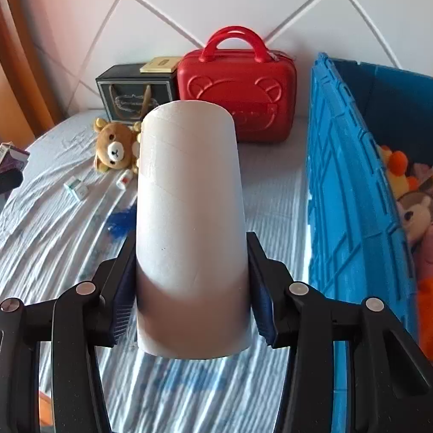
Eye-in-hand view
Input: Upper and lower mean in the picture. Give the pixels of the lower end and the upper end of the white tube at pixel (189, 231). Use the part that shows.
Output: (196, 359) and (183, 101)
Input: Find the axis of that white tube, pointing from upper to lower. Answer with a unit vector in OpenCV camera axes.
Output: [0.08, 0.98, -0.20]
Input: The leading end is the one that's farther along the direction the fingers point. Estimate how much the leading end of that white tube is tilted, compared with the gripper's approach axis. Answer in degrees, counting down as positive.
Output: -53
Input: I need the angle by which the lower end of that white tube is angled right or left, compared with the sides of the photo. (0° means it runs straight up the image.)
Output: right by 3 degrees
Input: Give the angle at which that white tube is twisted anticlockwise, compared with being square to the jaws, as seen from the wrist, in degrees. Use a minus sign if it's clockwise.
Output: 4
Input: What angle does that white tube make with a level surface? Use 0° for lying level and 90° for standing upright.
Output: 24 degrees
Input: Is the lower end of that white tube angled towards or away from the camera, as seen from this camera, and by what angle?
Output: towards by 11 degrees
